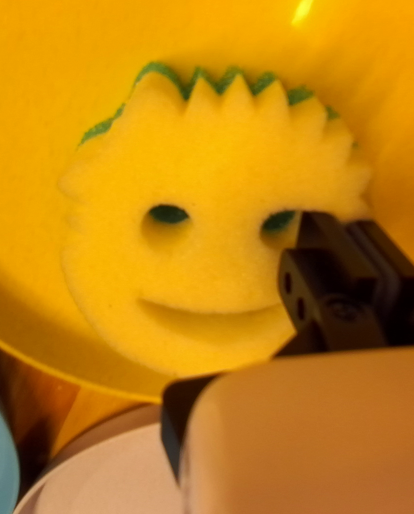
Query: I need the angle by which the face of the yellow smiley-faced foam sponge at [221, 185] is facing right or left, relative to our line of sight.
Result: right by 7 degrees
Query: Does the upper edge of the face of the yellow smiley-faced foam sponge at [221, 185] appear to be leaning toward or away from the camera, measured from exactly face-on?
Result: toward
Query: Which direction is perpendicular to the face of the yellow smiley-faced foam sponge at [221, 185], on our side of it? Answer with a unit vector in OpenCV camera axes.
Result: x=0.09, y=0.41, z=-0.91
